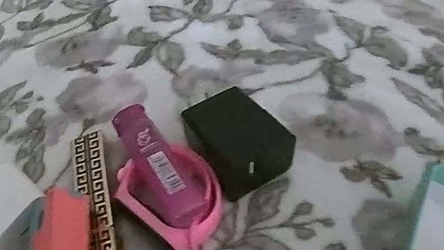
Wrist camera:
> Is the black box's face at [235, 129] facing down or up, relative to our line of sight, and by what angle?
43° up.
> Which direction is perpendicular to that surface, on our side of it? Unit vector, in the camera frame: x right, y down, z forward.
(-0.06, -0.69, -0.72)
